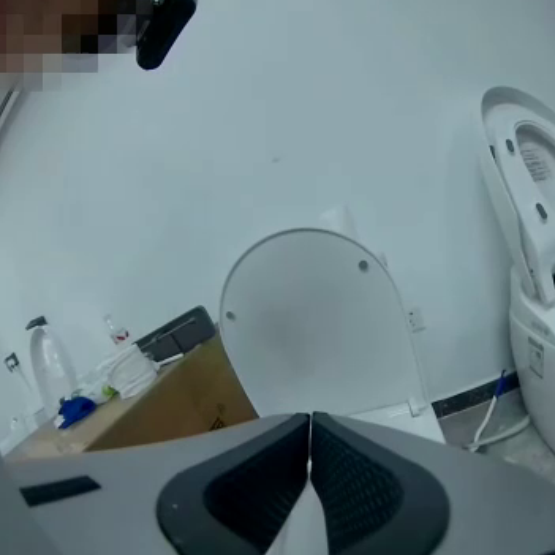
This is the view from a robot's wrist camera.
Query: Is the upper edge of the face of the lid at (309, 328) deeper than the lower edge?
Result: No.
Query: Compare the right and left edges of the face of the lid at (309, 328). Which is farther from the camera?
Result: Left.
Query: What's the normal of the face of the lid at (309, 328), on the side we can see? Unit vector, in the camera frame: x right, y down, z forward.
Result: x=-0.34, y=0.14, z=-0.93
